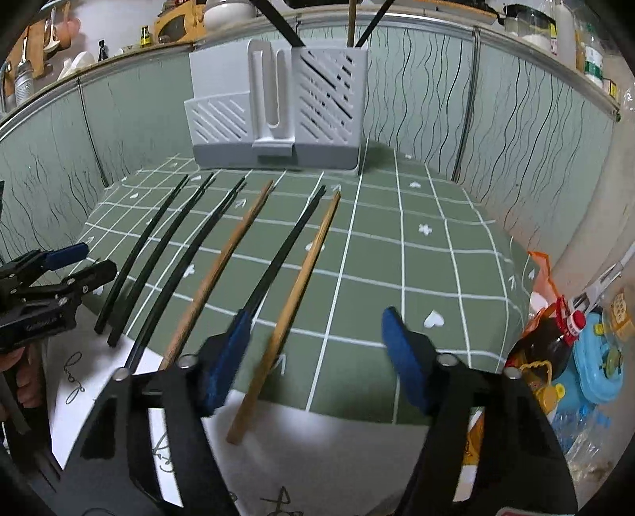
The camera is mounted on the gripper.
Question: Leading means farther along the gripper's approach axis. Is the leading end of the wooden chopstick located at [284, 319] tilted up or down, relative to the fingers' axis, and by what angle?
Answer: up by 32°

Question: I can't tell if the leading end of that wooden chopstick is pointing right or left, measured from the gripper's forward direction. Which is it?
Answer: right

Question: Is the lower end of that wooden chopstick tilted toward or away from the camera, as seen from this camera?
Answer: toward the camera

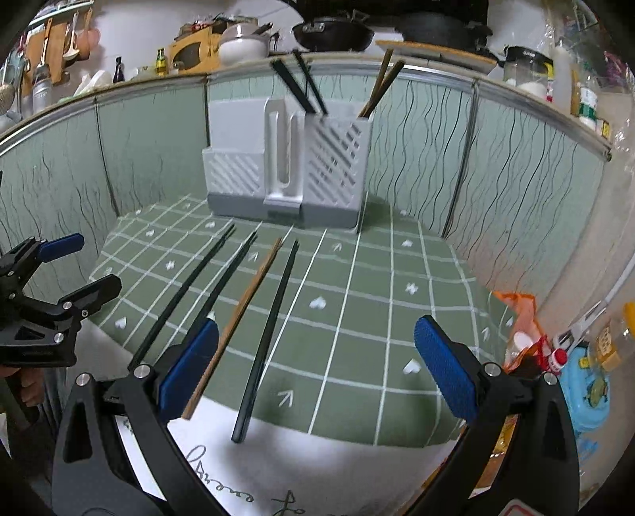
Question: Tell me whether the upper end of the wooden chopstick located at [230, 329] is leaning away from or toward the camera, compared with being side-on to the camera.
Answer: away from the camera

